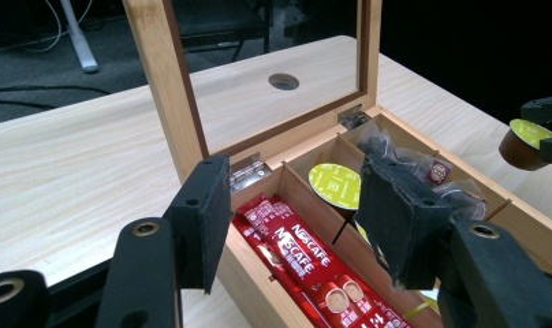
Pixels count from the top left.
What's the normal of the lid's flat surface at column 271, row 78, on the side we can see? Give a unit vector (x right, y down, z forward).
[0.63, 0.22, -0.75]
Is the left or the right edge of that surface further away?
The right edge
